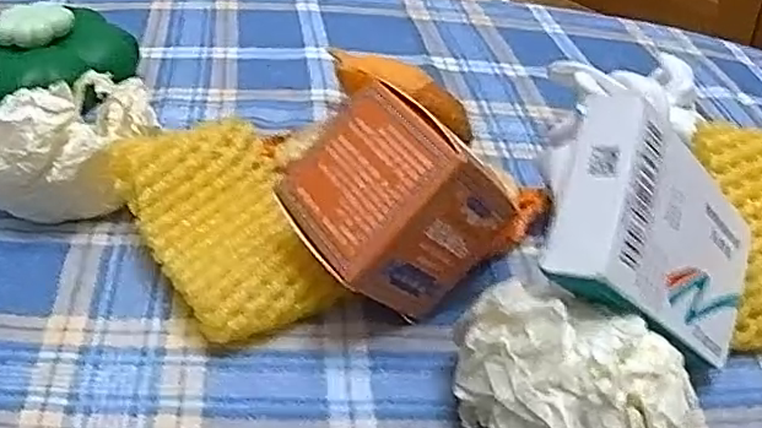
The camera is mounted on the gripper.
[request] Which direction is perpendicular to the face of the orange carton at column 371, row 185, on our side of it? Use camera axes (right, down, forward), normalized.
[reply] x=-0.49, y=-0.33, z=-0.81
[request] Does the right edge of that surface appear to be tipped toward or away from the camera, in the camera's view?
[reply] Toward
